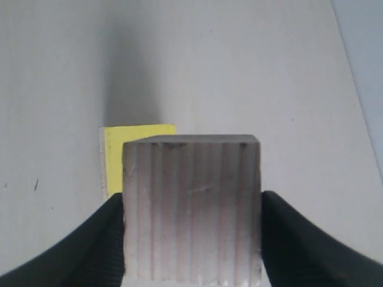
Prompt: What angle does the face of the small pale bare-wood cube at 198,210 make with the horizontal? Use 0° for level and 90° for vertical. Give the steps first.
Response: Normal (right, down, forward): [-0.11, 0.01, -0.99]
Up: [0.20, -0.16, -0.97]
Result: 20 deg

